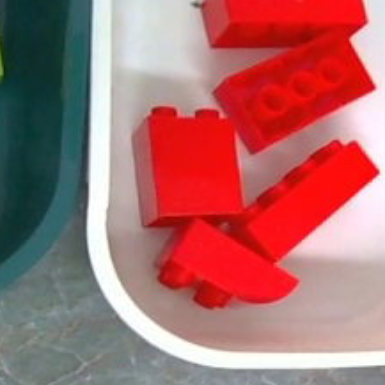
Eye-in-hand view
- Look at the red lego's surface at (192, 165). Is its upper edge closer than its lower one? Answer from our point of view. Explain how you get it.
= Normal (right, down, forward): x=0.24, y=-0.20, z=-0.95
Result: No
